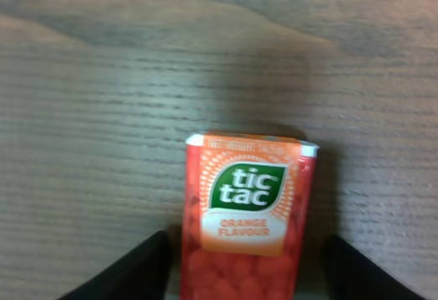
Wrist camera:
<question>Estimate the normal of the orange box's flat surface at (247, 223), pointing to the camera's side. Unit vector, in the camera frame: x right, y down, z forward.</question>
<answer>(-0.11, 0.13, -0.99)</answer>
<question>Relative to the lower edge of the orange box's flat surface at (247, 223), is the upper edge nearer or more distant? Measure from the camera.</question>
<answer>nearer</answer>
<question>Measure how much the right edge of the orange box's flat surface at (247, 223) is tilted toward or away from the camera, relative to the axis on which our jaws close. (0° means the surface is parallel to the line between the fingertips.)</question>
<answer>away by 3°</answer>
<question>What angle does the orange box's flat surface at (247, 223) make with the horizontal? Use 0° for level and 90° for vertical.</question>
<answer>1°</answer>
